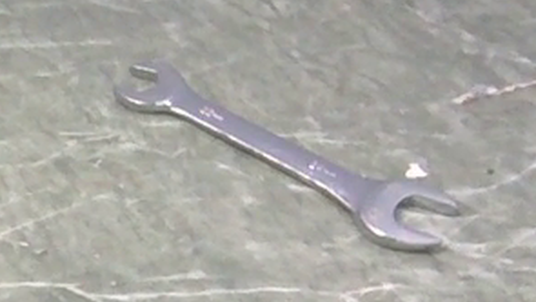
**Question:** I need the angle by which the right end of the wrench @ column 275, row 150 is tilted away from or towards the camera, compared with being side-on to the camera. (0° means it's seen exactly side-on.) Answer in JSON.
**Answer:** {"direction": "towards", "degrees": 23}

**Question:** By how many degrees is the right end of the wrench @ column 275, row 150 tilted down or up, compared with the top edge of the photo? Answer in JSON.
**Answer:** {"direction": "down", "degrees": 28}

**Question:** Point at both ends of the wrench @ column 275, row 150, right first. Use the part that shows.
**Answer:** column 445, row 239 and column 125, row 72

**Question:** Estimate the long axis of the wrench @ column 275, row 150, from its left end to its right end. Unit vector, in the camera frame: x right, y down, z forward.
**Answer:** [0.79, 0.48, -0.38]

